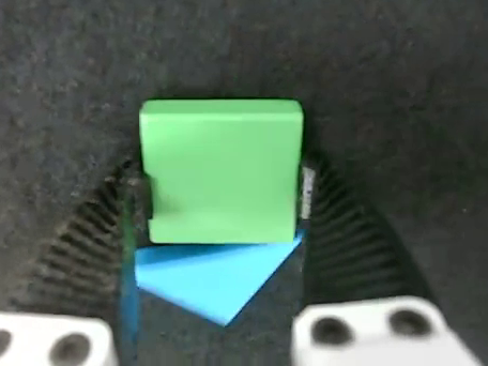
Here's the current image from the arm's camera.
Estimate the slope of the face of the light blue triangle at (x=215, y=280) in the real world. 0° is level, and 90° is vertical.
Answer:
4 deg
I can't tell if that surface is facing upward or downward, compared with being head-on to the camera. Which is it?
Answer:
Down
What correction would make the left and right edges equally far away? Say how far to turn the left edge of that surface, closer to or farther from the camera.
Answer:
Turn it farther from the camera by 3 deg
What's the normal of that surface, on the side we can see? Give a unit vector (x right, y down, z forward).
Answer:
[0.08, 0.56, -0.82]
